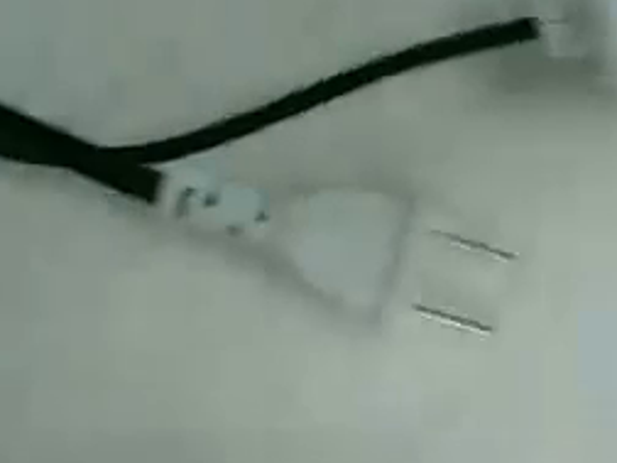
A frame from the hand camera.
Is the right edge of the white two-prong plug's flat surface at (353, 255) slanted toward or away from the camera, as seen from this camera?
toward
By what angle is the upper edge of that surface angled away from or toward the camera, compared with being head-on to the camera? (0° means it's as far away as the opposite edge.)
0°
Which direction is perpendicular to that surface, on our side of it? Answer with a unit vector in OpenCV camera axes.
[-0.18, -0.02, -0.98]
